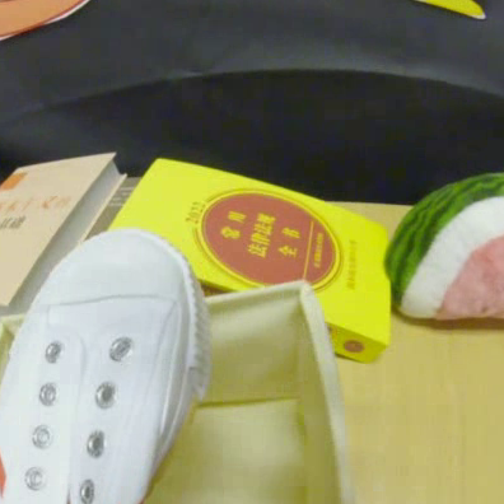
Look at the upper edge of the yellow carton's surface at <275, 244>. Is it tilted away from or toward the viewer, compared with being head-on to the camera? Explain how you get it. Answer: Normal (right, down, forward): (0.21, -0.66, -0.72)
Result: Away from the viewer.
